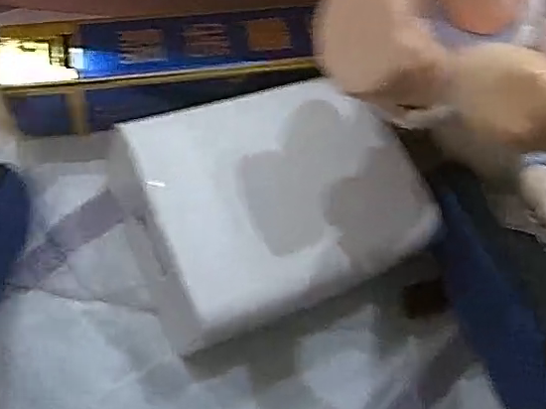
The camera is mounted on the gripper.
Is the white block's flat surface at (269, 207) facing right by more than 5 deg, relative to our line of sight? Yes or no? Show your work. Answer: Normal (right, down, forward): (0.28, -0.34, -0.90)
Result: yes
